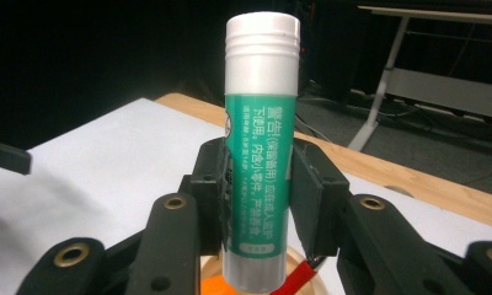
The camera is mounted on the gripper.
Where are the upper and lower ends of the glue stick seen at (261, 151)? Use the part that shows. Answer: (264, 12) and (258, 293)
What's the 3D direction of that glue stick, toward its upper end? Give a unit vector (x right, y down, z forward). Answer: (0.01, -0.99, -0.13)
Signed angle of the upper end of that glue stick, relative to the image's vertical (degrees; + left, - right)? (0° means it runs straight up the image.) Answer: -1
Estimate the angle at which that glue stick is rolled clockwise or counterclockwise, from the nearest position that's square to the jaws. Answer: 0°
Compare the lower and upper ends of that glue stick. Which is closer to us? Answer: the upper end
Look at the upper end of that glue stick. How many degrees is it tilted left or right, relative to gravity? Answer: left by 6°
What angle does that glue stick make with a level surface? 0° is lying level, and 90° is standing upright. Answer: 62°
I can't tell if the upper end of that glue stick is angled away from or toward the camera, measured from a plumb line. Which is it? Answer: away from the camera
